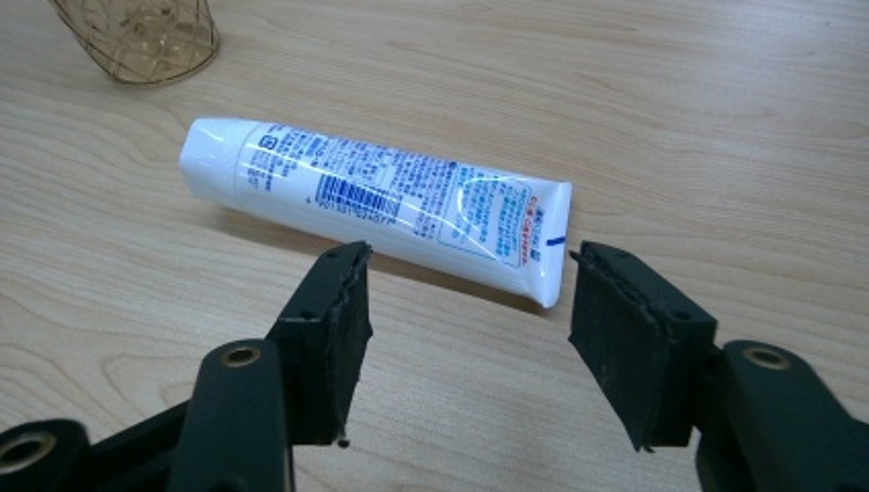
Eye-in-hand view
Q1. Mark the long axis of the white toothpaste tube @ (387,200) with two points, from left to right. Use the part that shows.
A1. (183,146) and (571,249)

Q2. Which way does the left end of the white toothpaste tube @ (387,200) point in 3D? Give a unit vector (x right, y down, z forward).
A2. [-0.97, -0.26, -0.02]

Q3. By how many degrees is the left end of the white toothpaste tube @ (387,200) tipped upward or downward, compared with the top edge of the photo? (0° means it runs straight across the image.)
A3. Upward by 15°.

